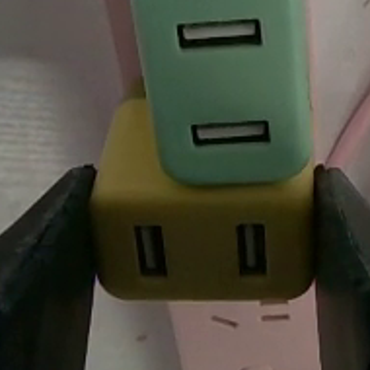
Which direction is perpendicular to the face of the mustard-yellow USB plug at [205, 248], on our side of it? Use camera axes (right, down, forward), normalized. [-0.10, 0.57, -0.82]
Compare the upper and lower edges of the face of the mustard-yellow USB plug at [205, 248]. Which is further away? The lower edge.
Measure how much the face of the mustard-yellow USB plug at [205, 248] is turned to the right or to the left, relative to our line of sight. To the left by 5°.
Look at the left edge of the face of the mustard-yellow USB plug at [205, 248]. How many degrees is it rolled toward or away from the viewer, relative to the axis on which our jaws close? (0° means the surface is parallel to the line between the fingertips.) Away from the viewer by 2°.
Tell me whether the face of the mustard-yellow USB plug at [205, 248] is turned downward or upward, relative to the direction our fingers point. Upward.
